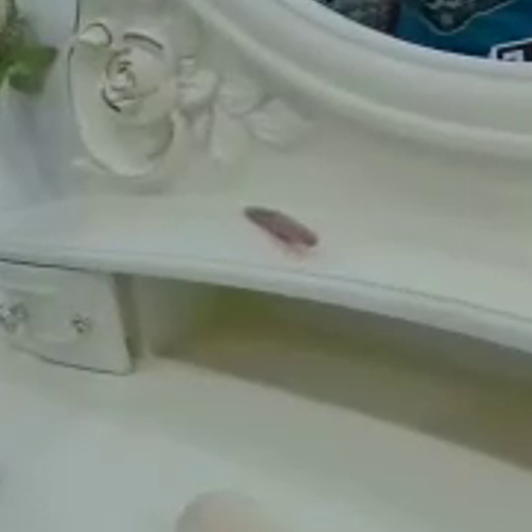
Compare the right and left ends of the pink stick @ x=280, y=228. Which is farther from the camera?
the left end

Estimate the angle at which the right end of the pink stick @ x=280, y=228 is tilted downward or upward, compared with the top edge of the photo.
downward by 31°

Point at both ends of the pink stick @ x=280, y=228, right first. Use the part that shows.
x=314, y=248 and x=246, y=208

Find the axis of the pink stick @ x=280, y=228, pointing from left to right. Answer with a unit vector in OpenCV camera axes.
(0.35, 0.30, -0.89)

